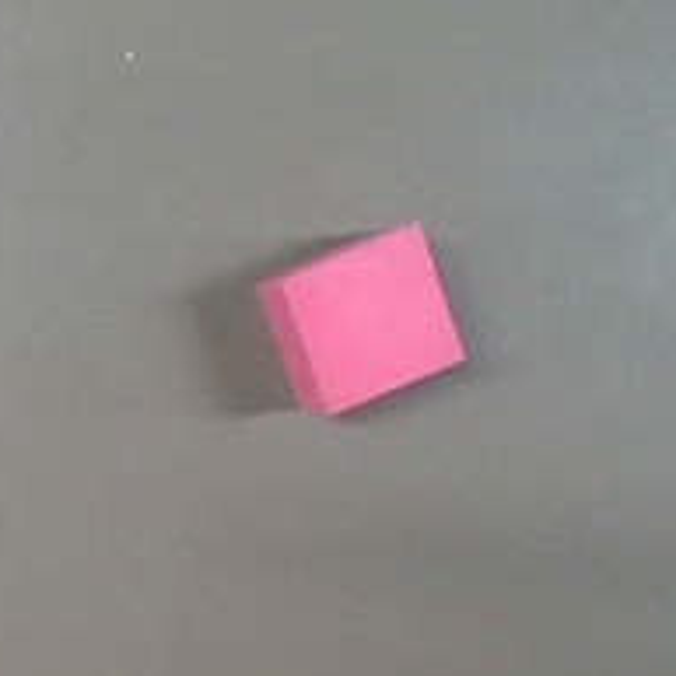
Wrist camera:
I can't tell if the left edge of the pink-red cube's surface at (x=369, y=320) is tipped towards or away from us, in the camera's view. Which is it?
Towards us.
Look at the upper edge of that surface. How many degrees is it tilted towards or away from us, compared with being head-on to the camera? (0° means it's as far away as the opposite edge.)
0 deg.
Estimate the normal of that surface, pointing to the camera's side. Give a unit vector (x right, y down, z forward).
[0.16, 0.01, -0.99]
